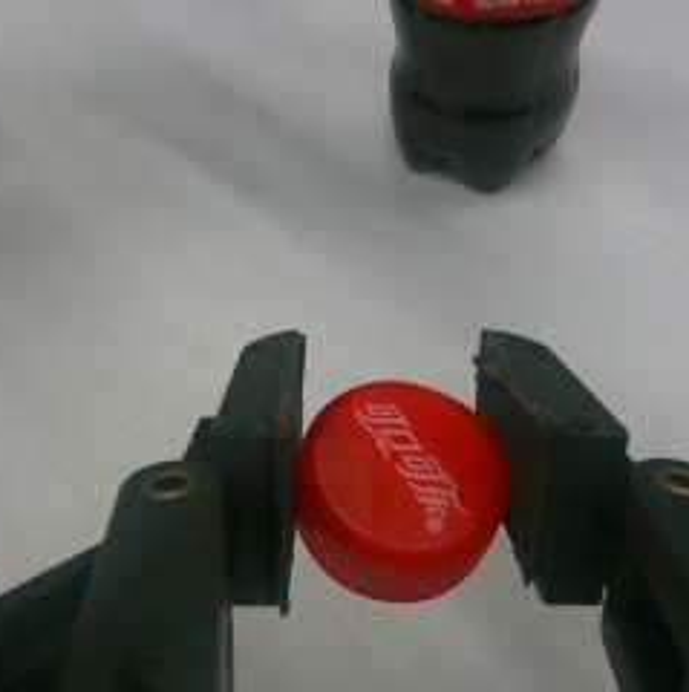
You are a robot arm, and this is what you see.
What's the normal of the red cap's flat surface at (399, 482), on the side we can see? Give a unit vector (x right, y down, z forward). [0.06, -0.61, -0.79]
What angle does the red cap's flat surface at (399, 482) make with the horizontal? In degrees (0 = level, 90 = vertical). 10°
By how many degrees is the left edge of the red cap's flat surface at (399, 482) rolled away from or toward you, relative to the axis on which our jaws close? 2° toward
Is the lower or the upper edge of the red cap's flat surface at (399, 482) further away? upper
